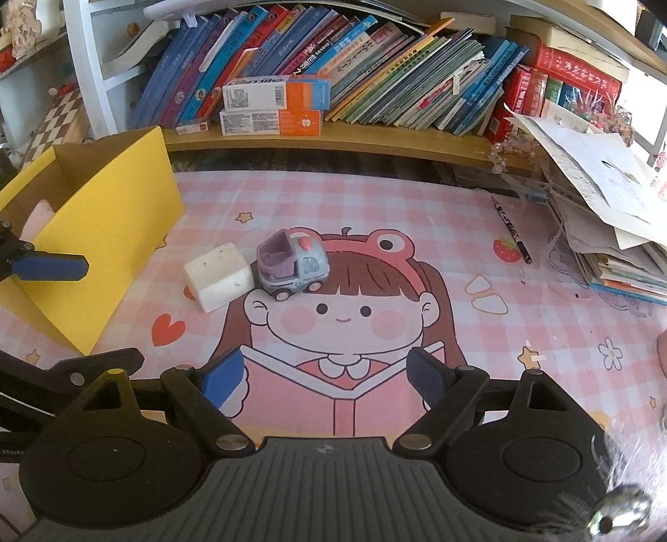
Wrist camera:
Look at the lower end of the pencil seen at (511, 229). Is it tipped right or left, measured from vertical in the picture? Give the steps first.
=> Ends: lower (530, 263); upper (491, 196)
Result: Right
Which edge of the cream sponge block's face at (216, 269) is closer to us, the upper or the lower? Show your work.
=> Normal (right, down, forward): [0.02, -0.65, -0.76]
Result: The lower edge
